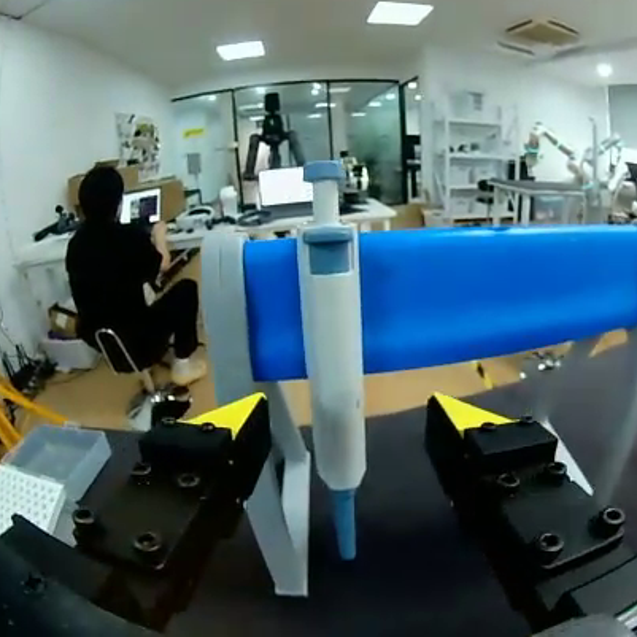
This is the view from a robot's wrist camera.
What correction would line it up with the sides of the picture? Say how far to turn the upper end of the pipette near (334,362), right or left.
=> Turn it right by 4 degrees.
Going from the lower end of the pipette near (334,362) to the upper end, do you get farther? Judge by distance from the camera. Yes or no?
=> No.
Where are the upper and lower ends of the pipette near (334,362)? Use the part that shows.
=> (324,162) and (349,558)
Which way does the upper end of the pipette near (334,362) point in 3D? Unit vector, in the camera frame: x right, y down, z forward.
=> [-0.06, -0.97, -0.24]
